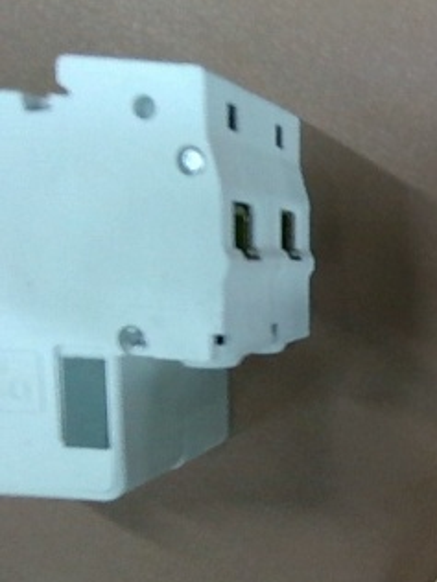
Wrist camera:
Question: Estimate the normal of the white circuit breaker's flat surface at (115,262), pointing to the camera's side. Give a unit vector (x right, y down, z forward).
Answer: x=-0.42, y=0.08, z=-0.90

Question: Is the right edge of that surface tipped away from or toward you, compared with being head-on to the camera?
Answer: toward me

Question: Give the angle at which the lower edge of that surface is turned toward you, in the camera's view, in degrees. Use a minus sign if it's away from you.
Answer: -3

